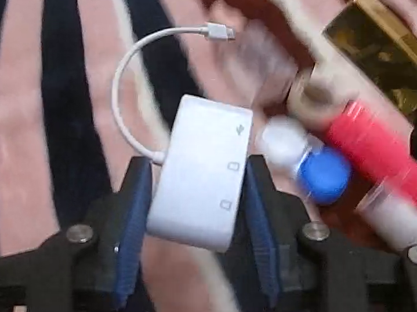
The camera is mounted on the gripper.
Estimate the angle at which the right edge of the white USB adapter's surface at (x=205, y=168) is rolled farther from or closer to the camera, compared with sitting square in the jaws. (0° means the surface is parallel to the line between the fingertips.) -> farther by 3°
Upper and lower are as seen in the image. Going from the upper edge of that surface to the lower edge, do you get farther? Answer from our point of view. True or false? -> false
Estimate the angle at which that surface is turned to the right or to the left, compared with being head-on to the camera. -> right by 5°
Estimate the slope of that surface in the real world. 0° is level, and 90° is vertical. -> 7°
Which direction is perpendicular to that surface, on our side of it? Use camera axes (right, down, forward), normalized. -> [0.09, -0.46, -0.88]
